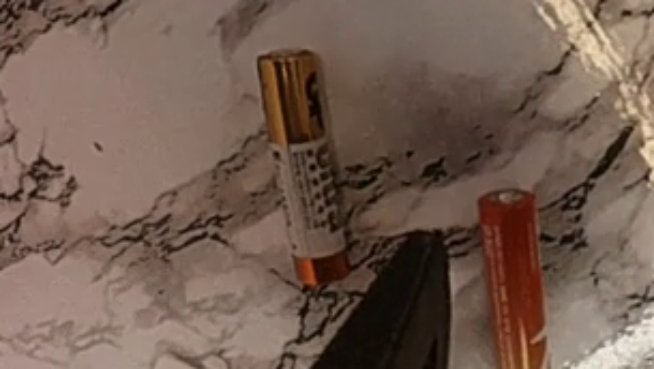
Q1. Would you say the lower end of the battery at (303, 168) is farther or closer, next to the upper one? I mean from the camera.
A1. farther

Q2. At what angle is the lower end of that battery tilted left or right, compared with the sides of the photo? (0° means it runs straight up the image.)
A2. right by 11 degrees

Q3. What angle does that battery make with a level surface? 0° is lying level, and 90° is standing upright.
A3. 0 degrees

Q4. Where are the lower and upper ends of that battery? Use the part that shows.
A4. (328, 284) and (284, 51)

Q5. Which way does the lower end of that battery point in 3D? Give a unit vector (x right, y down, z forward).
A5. [0.16, 0.95, 0.28]

